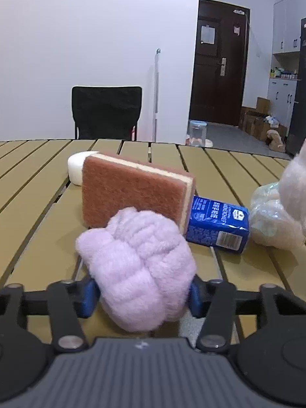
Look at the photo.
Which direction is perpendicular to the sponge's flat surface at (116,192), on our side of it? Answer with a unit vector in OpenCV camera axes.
(-0.46, 0.37, -0.81)
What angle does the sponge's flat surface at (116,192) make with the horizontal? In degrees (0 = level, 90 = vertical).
88 degrees
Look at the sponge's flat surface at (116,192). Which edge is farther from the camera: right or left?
The left edge
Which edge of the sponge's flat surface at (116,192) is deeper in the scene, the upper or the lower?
The lower edge
